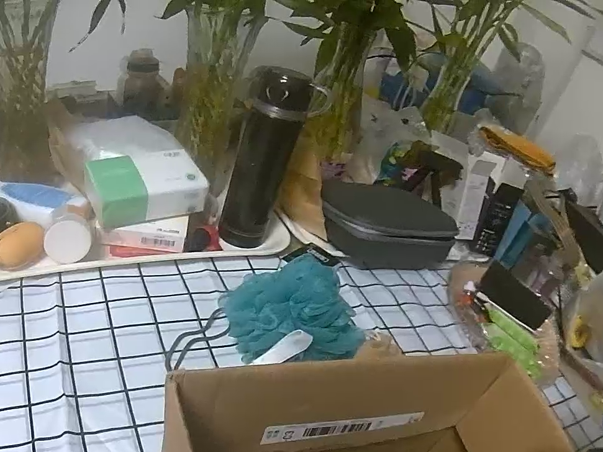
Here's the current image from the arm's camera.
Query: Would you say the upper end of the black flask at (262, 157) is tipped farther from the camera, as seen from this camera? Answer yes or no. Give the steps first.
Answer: Ends: upper (290, 69); lower (234, 248)
Axis, lower to upper (right, down, forward): x=0.33, y=-0.82, z=-0.47
Result: no
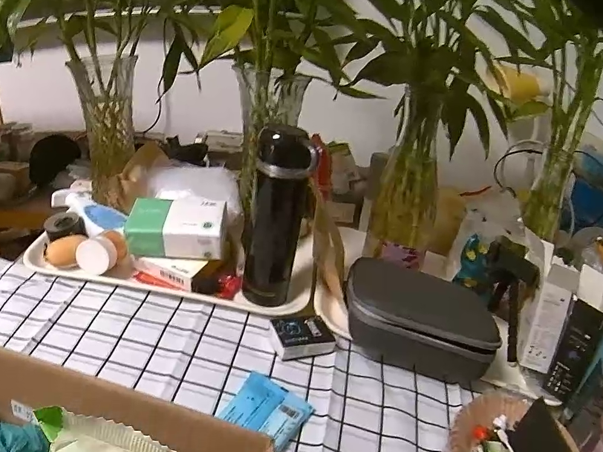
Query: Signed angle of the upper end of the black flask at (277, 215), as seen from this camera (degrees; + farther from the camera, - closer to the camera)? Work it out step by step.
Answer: Ends: upper (289, 125); lower (261, 306)
Axis, lower to upper (right, down, forward): x=0.20, y=-0.87, z=-0.45
Result: -27
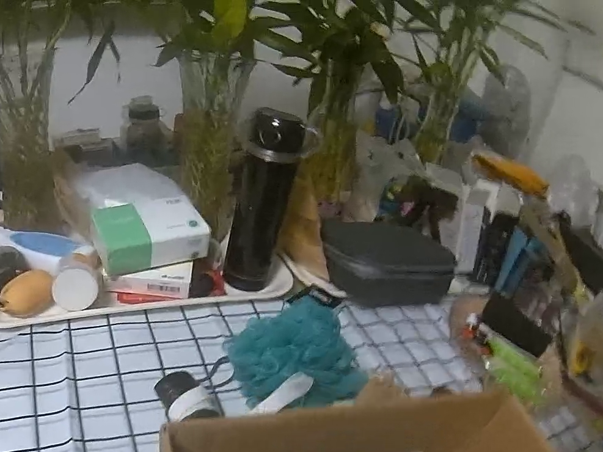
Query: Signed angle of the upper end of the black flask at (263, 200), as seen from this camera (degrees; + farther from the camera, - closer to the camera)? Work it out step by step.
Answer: Ends: upper (282, 110); lower (243, 290)
Axis, lower to upper (right, down, forward): x=0.25, y=-0.88, z=-0.41
Result: -23
